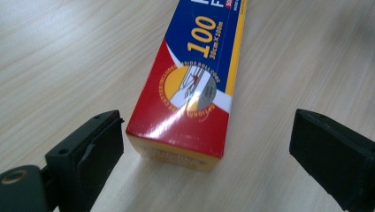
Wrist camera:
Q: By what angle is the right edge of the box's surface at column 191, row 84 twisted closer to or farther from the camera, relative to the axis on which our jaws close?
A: 3° farther
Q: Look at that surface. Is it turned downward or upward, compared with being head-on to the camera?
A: Up
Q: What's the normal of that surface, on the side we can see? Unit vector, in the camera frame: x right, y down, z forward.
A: (0.06, -0.40, -0.91)
